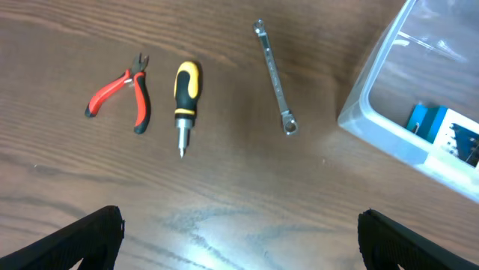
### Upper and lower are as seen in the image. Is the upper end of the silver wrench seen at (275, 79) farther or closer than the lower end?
farther

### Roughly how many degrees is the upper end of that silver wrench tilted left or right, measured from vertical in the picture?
left by 16 deg

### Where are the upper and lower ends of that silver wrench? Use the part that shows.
(258, 19) and (291, 134)

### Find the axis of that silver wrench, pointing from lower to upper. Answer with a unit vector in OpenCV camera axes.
(-0.25, -0.96, 0.14)

